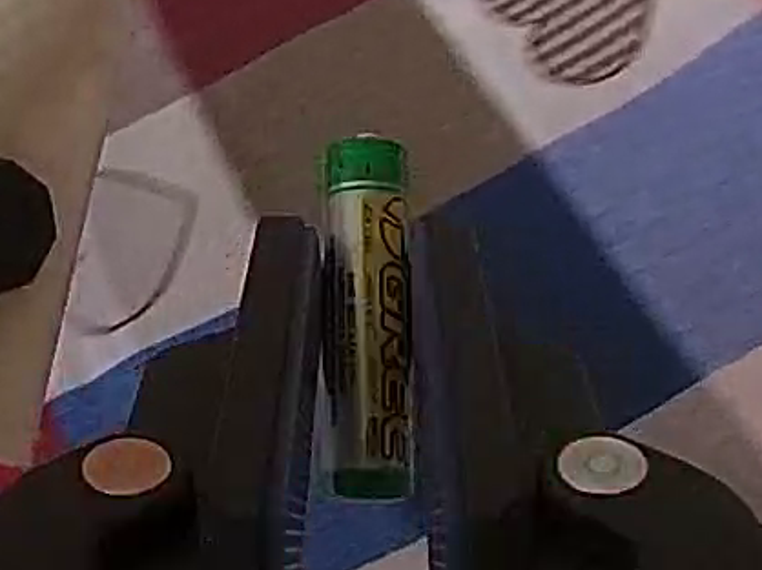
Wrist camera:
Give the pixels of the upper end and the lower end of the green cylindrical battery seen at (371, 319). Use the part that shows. (368, 135) and (373, 502)
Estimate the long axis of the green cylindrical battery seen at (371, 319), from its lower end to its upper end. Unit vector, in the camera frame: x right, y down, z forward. x=-0.02, y=-0.92, z=0.38
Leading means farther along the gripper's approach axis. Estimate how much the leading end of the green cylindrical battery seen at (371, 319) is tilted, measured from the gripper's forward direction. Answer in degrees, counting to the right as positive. -1
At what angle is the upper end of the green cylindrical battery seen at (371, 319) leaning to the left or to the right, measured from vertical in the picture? left by 1 deg
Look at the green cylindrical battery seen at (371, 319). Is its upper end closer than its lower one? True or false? false
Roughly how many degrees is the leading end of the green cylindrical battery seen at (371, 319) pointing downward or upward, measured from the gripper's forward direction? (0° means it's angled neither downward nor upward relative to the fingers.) up by 36 deg
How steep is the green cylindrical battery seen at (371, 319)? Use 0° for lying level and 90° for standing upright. 6 deg
